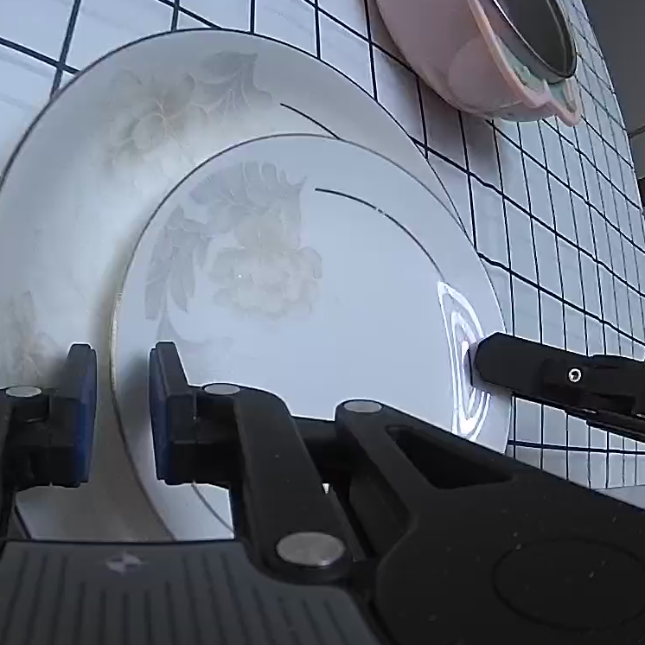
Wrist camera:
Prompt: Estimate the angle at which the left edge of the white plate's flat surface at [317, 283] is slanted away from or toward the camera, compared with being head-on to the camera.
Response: 38° toward the camera

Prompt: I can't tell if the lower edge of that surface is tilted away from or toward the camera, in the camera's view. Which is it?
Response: toward the camera

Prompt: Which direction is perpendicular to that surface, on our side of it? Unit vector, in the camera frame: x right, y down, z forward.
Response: (0.61, -0.14, -0.78)

